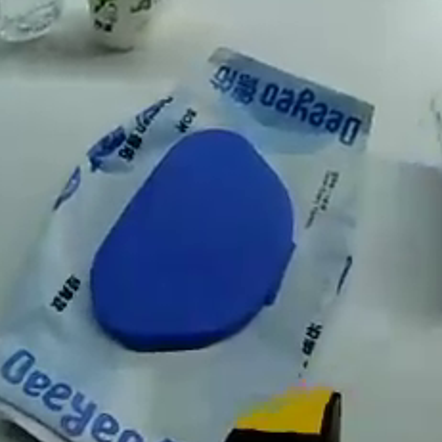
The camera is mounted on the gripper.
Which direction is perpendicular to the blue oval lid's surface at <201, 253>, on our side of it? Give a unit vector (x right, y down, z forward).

x=0.09, y=-0.53, z=-0.85

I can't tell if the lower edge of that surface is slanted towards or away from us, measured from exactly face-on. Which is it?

Towards us

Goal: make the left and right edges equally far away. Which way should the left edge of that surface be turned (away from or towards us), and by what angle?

Turn it 3 degrees away from us

